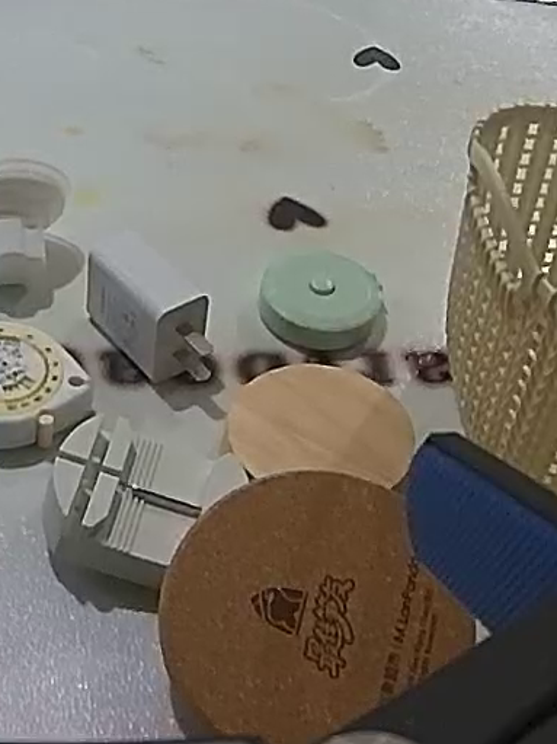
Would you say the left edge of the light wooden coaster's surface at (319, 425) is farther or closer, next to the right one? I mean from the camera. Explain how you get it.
Normal (right, down, forward): (0.14, -0.71, -0.69)
Result: Closer.
